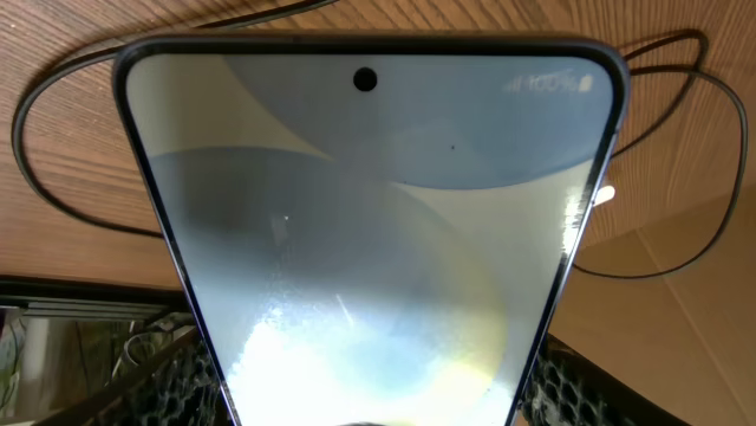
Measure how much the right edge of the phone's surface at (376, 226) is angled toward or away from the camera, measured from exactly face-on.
2° toward.
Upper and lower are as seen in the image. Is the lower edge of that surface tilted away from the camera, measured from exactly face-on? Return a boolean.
True
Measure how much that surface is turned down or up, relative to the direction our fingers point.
4° down.
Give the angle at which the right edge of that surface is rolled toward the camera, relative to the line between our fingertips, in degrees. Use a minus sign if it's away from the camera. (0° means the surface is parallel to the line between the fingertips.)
1
